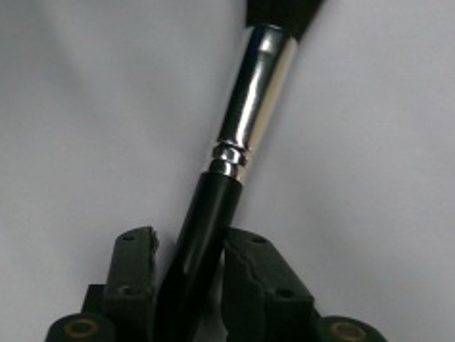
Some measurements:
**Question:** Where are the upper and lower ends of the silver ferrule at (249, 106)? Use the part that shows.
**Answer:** (278, 28) and (224, 176)

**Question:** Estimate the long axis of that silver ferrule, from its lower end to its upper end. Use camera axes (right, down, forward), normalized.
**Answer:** (0.32, -0.89, 0.33)

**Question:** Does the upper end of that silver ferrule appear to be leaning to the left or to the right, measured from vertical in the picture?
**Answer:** to the right

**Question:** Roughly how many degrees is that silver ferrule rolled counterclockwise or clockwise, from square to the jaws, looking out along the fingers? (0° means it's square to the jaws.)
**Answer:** 23° clockwise

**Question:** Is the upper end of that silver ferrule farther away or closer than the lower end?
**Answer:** farther away

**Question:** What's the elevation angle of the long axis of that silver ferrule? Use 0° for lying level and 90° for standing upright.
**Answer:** 3°

